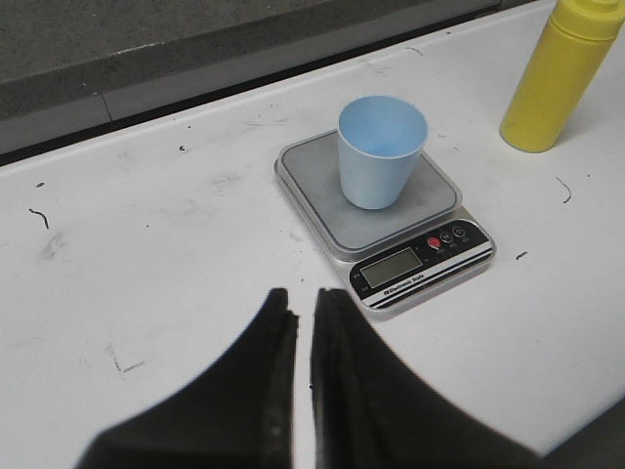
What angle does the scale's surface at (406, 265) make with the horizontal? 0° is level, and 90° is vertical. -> 6 degrees
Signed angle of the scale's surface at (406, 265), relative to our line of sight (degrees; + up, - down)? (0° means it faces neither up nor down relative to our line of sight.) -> 27
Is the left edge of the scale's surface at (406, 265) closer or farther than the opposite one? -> closer
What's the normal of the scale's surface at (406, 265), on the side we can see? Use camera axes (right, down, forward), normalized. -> (0.09, -0.50, -0.86)
